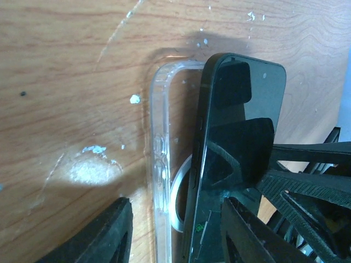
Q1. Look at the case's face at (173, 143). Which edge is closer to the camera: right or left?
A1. The left edge

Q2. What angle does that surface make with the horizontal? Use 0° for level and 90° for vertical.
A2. 1°

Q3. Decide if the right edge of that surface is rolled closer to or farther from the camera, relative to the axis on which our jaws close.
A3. Farther from the camera

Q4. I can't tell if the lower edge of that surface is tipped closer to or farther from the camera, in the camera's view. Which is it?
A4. Farther from the camera

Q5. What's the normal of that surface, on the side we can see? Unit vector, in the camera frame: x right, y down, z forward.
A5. (0.71, 0.16, -0.68)

